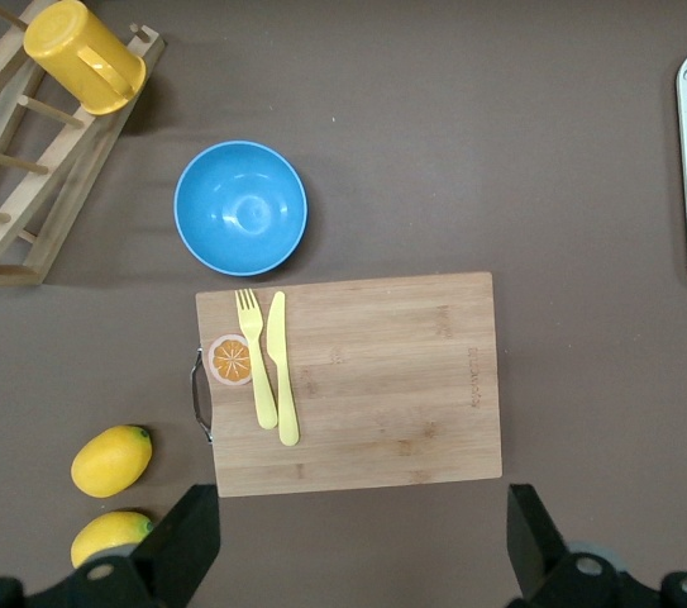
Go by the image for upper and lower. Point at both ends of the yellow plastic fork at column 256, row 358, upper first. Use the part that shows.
column 244, row 289 and column 269, row 429
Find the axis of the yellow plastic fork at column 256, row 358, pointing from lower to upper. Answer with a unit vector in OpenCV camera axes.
[-0.16, -0.99, -0.05]
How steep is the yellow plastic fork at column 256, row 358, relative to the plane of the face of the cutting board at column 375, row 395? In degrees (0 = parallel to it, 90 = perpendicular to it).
1 deg
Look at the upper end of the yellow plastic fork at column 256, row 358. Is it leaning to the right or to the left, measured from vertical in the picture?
left
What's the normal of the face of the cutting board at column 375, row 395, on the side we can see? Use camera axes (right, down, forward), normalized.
[-0.09, 0.08, -0.99]
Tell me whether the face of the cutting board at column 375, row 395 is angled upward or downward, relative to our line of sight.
down
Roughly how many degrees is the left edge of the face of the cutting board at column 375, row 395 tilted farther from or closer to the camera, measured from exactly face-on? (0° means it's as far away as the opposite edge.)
2 deg farther
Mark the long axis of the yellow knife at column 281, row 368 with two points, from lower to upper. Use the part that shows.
column 291, row 445 and column 272, row 292
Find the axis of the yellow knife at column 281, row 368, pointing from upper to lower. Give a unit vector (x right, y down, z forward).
[0.11, 0.99, 0.05]
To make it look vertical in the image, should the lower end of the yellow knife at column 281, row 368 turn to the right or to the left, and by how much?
turn it 7 deg left
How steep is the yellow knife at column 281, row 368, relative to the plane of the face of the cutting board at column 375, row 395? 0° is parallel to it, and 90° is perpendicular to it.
1 deg
